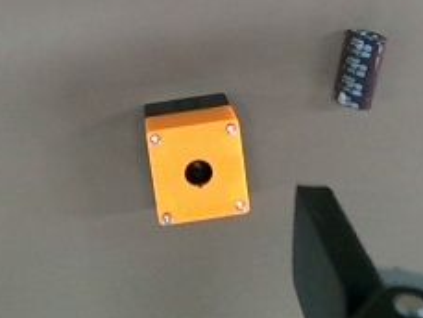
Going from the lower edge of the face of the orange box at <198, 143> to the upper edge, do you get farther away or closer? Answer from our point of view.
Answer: closer
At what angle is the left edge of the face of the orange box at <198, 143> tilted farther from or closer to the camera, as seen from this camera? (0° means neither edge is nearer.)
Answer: closer by 7°
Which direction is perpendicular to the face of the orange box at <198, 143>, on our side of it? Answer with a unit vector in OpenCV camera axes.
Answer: [0.13, 0.39, -0.91]
